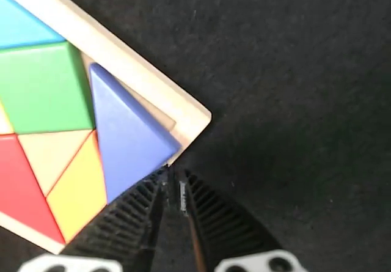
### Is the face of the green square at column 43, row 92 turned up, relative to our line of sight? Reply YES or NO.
NO

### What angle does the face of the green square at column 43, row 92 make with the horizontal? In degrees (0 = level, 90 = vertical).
1°

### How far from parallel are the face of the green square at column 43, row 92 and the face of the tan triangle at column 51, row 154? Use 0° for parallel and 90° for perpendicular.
1°

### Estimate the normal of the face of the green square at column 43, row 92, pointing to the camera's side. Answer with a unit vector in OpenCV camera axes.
(-0.01, 0.45, -0.89)

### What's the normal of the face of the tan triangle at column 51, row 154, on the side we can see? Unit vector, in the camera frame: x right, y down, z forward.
(0.00, 0.46, -0.89)

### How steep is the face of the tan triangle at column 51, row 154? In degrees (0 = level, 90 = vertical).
2°

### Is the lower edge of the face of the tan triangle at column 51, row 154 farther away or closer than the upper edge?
farther away

